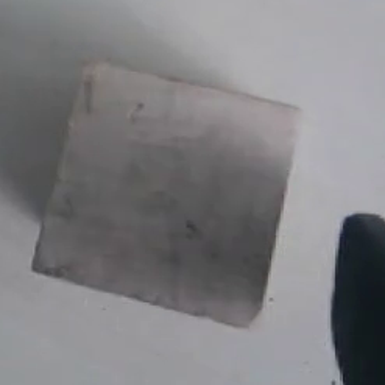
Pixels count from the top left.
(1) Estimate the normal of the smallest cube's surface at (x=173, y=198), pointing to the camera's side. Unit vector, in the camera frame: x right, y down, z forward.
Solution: [0.00, 0.06, -1.00]
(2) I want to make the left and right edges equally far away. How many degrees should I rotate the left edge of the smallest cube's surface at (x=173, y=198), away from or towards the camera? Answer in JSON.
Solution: {"turn": "towards", "degrees": 2}
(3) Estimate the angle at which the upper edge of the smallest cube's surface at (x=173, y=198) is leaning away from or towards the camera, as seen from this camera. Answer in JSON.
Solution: {"direction": "towards", "degrees": 4}
